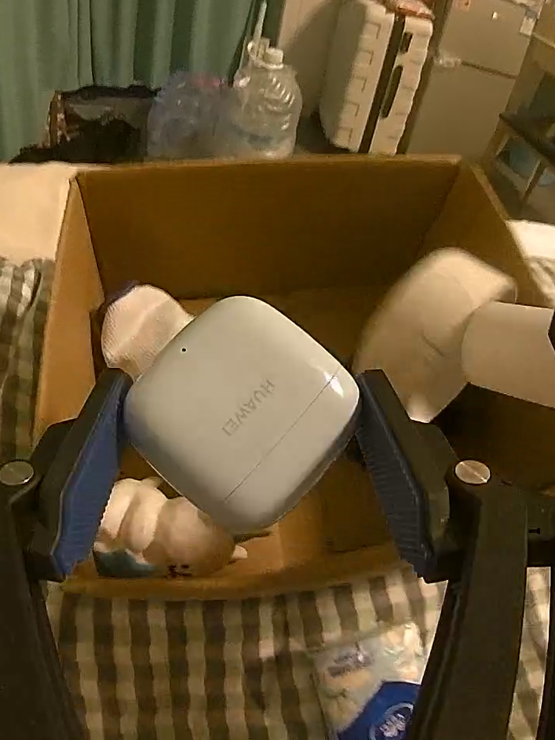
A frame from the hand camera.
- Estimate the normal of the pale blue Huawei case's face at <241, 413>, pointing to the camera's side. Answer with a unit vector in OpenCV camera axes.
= [0.08, -0.23, -0.97]
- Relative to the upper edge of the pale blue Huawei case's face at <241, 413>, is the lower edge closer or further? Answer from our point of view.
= Closer.
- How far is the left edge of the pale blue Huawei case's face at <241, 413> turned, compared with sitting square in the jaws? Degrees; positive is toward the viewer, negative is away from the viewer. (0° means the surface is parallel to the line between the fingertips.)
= 0
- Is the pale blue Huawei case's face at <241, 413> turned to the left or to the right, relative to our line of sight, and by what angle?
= 1° to the right.
